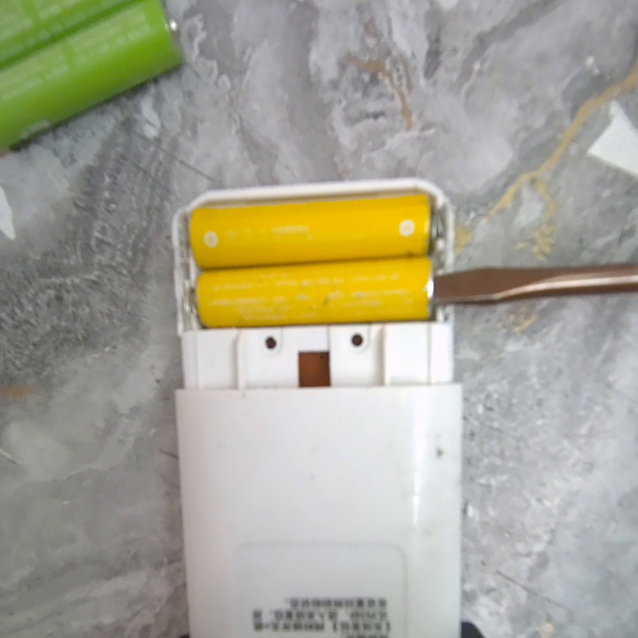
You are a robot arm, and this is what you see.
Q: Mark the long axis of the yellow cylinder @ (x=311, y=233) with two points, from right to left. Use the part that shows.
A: (x=431, y=224) and (x=190, y=241)
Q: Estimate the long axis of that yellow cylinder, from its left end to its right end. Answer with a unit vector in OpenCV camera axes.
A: (0.99, -0.05, -0.09)
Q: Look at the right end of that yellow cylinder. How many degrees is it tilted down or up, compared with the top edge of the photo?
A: 4° up.
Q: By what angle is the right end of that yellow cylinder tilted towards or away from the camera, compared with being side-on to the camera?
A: 6° towards the camera.
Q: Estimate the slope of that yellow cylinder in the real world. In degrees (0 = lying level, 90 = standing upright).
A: 2°.
